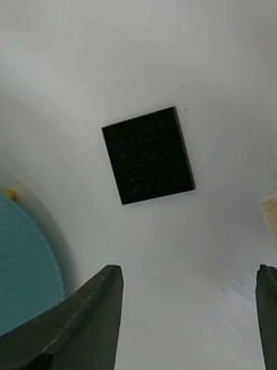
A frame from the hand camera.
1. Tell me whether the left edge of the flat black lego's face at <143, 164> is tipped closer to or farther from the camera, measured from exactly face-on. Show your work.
Normal (right, down, forward): [-0.45, 0.14, -0.88]
Result: farther from the camera
